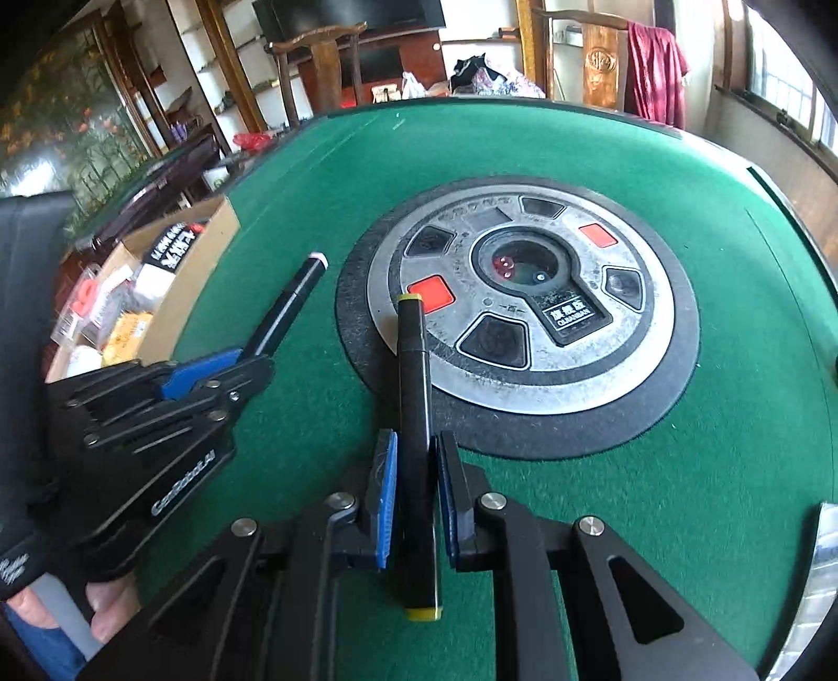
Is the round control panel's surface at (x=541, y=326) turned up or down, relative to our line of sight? up
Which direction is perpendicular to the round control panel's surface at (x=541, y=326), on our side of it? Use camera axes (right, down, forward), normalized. (-0.17, -0.57, -0.81)
